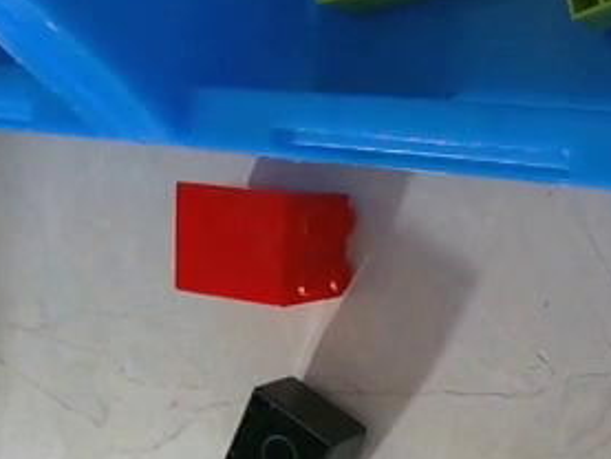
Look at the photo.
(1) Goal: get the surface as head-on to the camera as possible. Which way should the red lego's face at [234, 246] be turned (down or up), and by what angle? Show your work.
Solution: Normal (right, down, forward): (-0.57, 0.03, -0.82)
Result: Turn it 4° up.
